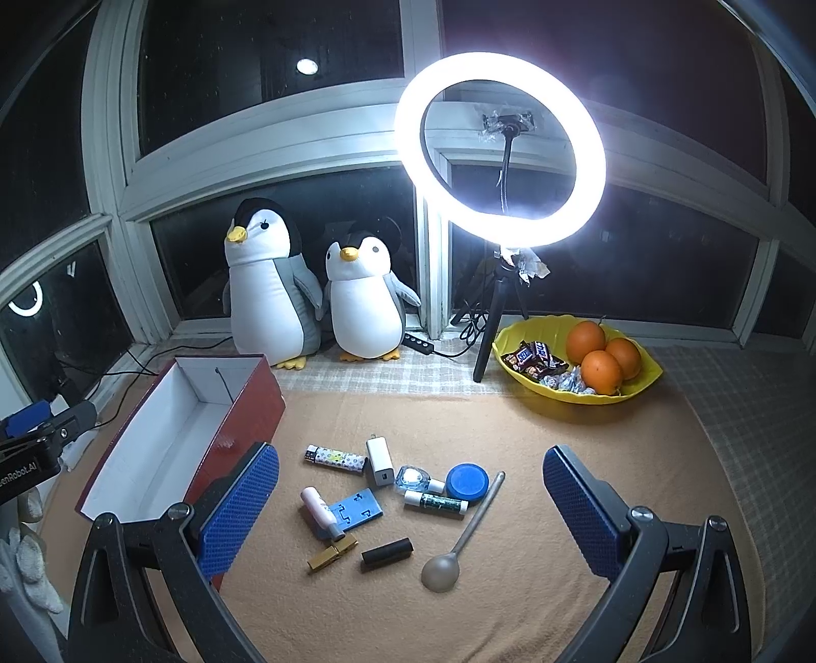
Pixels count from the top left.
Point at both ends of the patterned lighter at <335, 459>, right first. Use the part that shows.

<365, 466> and <304, 452>

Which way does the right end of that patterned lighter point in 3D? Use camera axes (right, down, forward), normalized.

x=0.97, y=0.07, z=-0.22

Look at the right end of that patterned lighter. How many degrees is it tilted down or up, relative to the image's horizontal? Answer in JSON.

{"direction": "down", "degrees": 13}

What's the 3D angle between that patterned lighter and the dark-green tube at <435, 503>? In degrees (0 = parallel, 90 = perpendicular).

3°.

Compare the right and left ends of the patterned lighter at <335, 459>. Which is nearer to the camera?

Right.

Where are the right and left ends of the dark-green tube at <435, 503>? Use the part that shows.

<467, 508> and <404, 496>

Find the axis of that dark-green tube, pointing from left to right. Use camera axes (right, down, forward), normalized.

x=0.96, y=0.09, z=-0.27

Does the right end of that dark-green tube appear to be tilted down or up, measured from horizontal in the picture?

Down.

